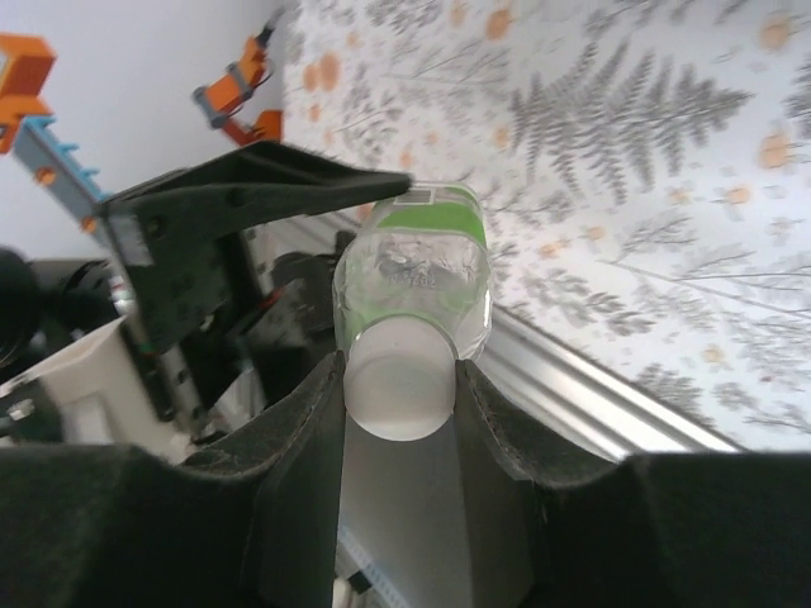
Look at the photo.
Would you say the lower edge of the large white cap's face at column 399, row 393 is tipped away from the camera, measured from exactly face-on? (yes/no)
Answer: Yes
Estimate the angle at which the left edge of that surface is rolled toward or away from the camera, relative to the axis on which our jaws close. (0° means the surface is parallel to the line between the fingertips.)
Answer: 1 deg toward the camera
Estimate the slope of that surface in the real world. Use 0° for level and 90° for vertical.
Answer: 50 deg
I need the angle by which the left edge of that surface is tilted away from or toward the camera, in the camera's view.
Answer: 0 deg
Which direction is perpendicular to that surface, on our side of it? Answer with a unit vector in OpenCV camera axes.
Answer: x=0.01, y=0.28, z=-0.96
